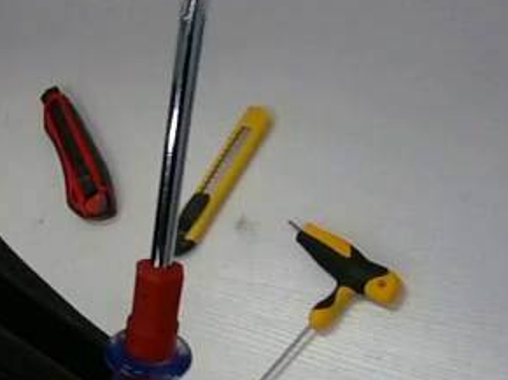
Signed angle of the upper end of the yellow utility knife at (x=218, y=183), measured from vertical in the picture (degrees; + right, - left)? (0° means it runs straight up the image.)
32

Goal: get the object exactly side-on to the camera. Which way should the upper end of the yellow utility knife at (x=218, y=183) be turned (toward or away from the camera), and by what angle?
turn it 17 deg toward the camera

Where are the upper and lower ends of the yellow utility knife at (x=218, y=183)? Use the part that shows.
(x=265, y=108) and (x=174, y=253)

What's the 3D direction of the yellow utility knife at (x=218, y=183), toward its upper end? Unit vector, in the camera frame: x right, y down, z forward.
[0.49, -0.82, 0.31]

